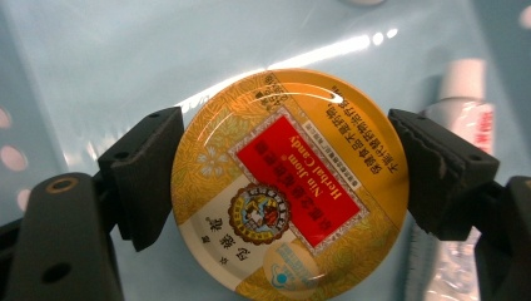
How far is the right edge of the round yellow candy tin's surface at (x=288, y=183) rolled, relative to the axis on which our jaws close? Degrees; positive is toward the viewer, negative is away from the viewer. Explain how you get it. Normal (right, down, forward): x=0.00, y=0.06, z=-1.00
Line between the fingertips: x=1.00, y=0.00, z=0.00
Result: 0
